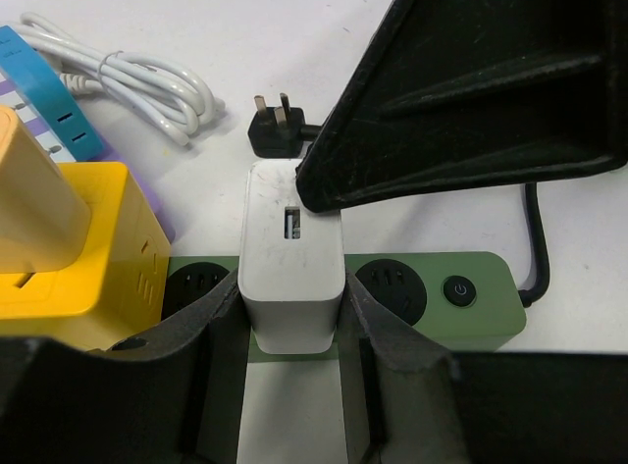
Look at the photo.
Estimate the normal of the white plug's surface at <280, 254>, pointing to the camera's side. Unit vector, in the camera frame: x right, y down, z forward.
[0.04, -0.55, -0.83]
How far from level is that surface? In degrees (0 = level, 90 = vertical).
1 degree.
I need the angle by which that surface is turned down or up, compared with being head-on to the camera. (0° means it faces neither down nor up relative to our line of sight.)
Up by 30 degrees.
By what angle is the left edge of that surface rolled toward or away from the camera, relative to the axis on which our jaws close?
Toward by 2 degrees.
